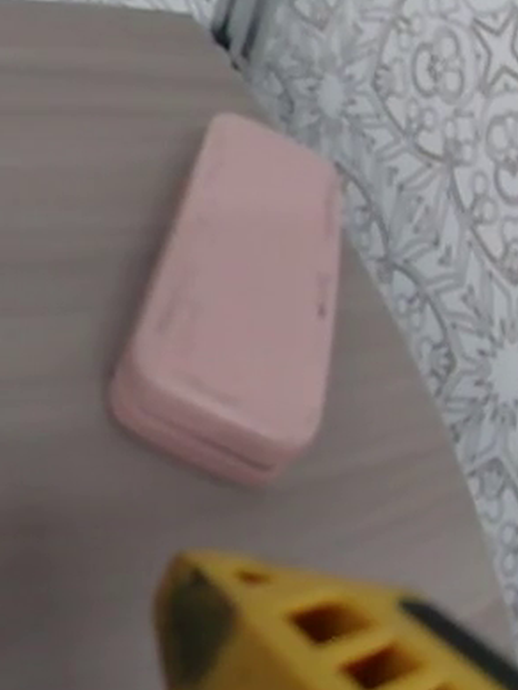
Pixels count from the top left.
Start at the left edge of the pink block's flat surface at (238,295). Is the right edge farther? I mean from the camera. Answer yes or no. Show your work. Normal (right, down, forward): [0.42, -0.60, -0.68]
Result: Yes.
